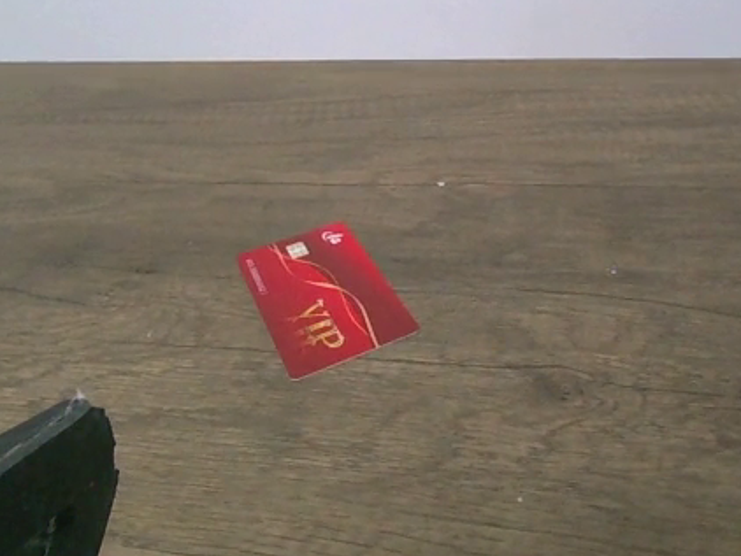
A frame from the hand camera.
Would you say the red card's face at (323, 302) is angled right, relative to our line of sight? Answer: No
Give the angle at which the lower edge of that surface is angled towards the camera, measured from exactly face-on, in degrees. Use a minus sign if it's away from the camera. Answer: 48
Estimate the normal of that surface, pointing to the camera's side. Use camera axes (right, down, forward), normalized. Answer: (-0.09, -0.76, -0.64)
